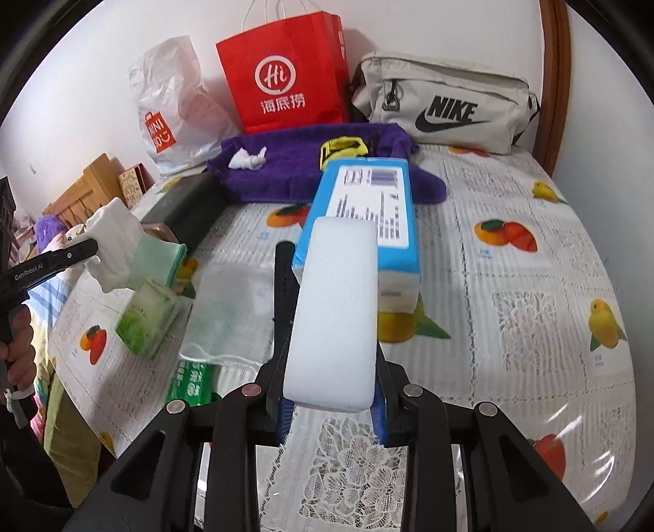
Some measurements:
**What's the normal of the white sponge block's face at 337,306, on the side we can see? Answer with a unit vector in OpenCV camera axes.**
x=-0.07, y=-0.56, z=-0.82

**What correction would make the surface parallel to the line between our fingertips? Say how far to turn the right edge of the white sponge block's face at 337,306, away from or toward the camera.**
turn it 3 degrees away from the camera

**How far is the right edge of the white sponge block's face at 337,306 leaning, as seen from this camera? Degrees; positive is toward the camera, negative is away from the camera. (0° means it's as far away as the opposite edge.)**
3

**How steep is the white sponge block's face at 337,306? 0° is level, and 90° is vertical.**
9 degrees

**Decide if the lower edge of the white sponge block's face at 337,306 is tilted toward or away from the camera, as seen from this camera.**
toward the camera

